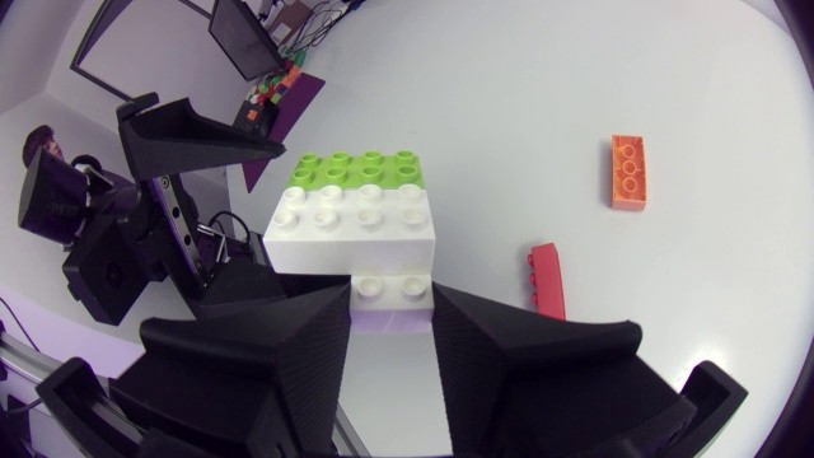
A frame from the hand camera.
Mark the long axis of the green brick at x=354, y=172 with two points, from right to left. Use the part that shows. x=422, y=169 and x=287, y=176
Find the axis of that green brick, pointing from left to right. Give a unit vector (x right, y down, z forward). (0.99, -0.06, 0.15)
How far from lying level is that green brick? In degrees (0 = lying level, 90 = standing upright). 41 degrees.
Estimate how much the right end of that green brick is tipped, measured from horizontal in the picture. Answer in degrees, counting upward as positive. 3
